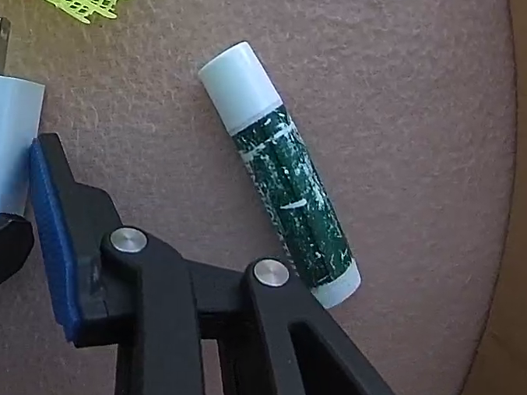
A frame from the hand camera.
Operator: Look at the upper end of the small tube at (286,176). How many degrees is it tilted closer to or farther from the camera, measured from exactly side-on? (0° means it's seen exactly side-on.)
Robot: Closer to the camera by 9 degrees.
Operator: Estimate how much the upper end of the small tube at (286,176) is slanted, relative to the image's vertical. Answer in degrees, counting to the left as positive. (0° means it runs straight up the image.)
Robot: 26
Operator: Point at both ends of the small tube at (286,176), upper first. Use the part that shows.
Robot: (219,55) and (341,302)
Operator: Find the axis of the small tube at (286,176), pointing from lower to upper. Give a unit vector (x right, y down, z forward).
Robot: x=-0.48, y=-0.86, z=-0.15
